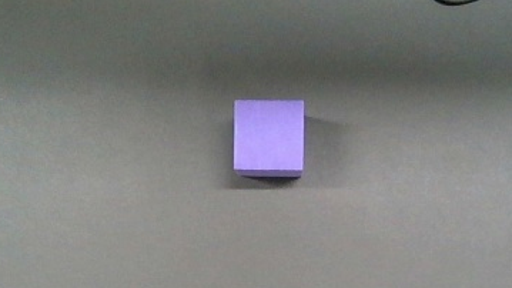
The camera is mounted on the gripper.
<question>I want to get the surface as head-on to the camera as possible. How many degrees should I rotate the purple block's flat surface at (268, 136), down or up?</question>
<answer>Turn it 8° down</answer>
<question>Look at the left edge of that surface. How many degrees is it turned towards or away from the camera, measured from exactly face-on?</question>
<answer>4° away from the camera</answer>
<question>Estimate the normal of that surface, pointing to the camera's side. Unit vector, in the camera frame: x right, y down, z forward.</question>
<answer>[-0.09, -0.13, -0.99]</answer>
